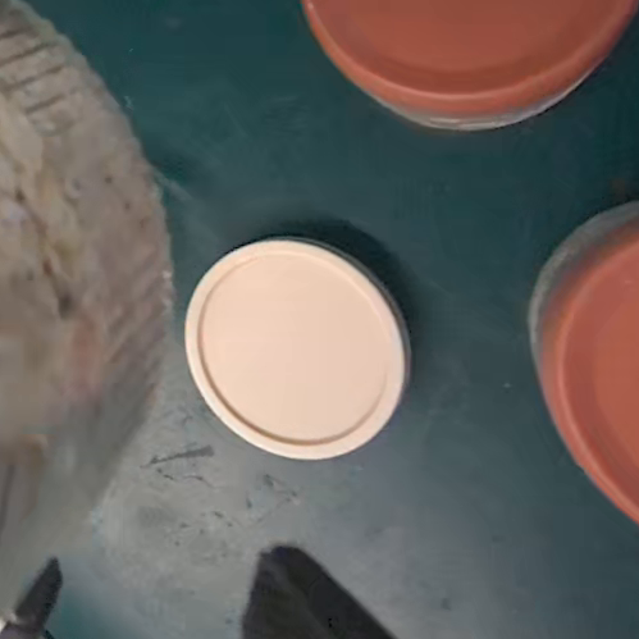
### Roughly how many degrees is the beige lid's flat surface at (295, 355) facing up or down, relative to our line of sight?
Down by 9 degrees.

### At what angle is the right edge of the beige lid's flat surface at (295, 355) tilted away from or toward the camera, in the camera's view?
Toward by 12 degrees.

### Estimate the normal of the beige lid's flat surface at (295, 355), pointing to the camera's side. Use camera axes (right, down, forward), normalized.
[-0.18, 0.12, -0.98]

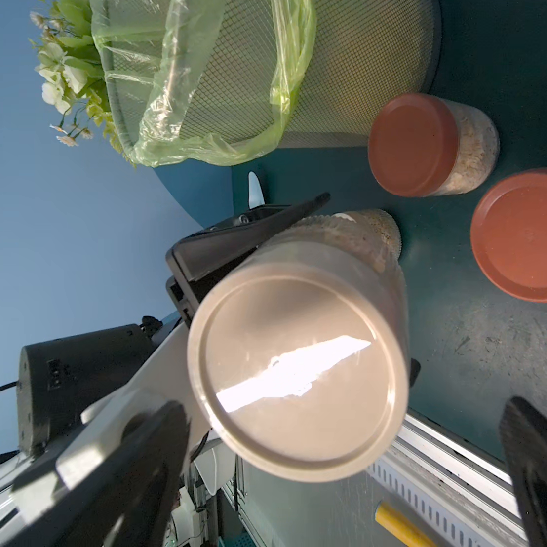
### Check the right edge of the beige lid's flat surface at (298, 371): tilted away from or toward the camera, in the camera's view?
Toward.

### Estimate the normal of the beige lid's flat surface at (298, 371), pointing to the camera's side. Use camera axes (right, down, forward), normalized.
[-0.40, 0.28, -0.87]

